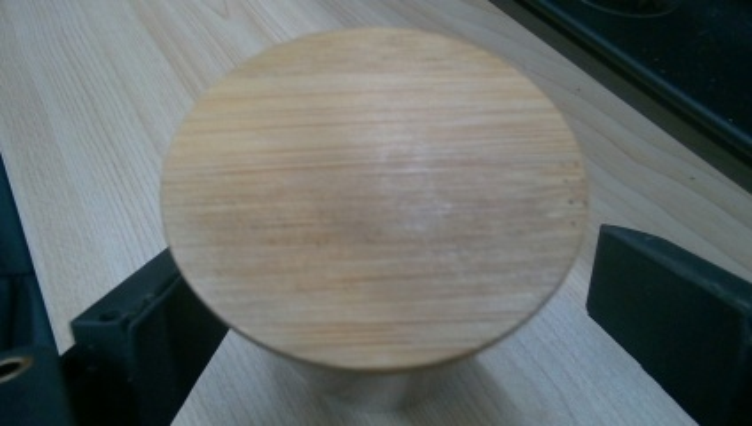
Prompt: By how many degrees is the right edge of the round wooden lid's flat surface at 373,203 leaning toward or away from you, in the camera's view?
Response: 0 degrees

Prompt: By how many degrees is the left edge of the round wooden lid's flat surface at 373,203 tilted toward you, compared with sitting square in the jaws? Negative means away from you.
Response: 0

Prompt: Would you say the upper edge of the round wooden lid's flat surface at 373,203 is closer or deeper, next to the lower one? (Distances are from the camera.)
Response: Deeper

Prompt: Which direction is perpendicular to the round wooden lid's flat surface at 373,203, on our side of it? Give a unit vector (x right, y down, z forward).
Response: x=0.00, y=-0.51, z=-0.86

